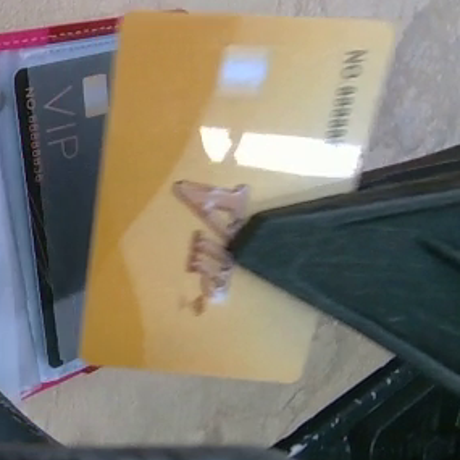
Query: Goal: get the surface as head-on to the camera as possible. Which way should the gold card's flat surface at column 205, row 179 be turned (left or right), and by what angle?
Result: turn it left by 13 degrees
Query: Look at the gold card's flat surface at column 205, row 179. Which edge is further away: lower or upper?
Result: lower
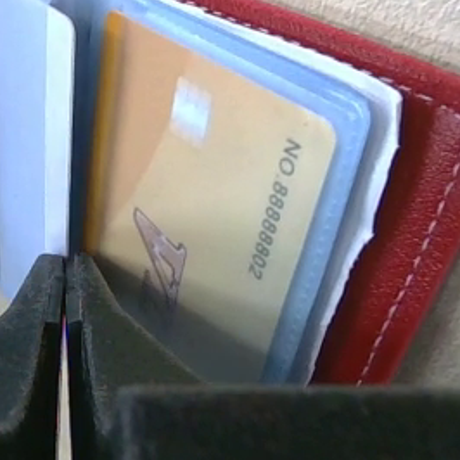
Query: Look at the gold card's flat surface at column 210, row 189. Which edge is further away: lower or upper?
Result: lower
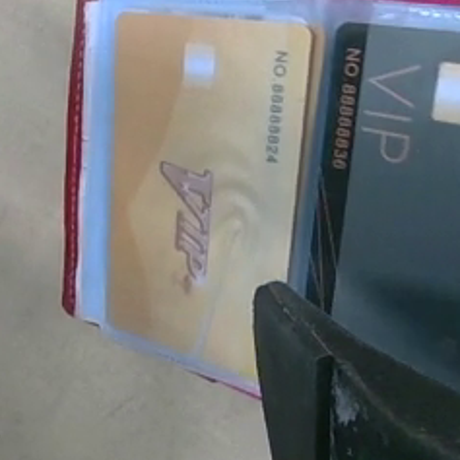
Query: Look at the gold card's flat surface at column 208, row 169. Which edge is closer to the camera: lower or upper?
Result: upper
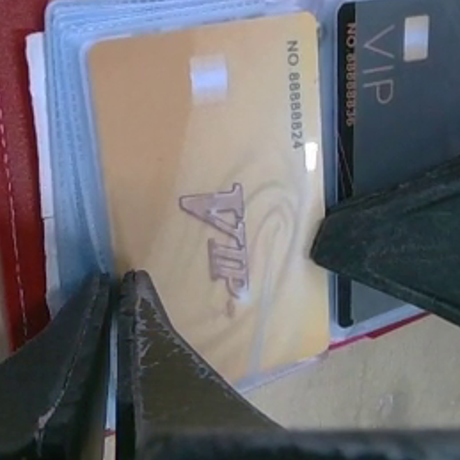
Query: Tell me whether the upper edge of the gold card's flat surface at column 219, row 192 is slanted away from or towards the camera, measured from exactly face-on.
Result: towards
